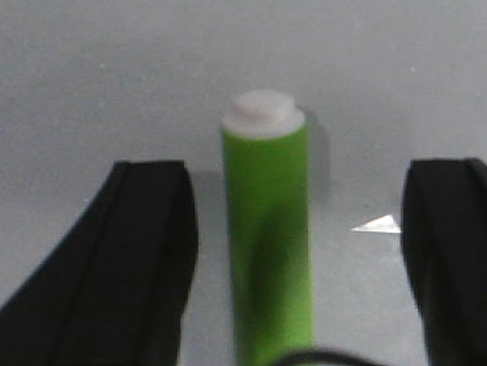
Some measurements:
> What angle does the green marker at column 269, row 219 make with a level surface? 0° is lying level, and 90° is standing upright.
1°.
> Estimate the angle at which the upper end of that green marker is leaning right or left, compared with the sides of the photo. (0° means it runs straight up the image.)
3° left.
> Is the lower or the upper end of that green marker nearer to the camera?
The upper end.
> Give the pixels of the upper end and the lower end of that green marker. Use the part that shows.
column 261, row 90 and column 278, row 364
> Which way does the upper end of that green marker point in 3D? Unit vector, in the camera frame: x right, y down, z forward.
x=-0.07, y=-0.91, z=-0.40
